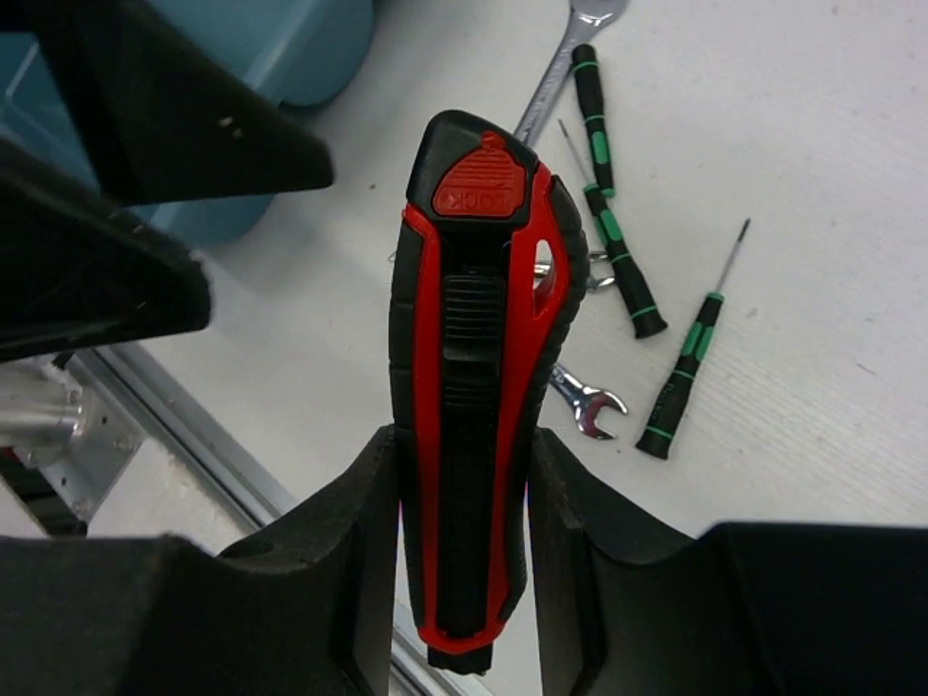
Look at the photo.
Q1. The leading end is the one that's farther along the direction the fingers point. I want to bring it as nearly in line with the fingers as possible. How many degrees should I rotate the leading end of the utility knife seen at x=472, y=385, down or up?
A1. turn it 66° down

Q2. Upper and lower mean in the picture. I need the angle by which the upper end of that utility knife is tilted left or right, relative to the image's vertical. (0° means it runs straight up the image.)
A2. 4° right

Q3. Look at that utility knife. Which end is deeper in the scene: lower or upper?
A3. the lower end

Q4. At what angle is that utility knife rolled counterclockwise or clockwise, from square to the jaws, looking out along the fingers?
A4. 4° clockwise

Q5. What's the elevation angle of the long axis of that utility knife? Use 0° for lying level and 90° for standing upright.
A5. 30°

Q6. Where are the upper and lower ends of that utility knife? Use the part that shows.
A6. x=491, y=112 and x=452, y=673

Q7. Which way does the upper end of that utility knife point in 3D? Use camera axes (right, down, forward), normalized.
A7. [0.06, -0.91, -0.41]

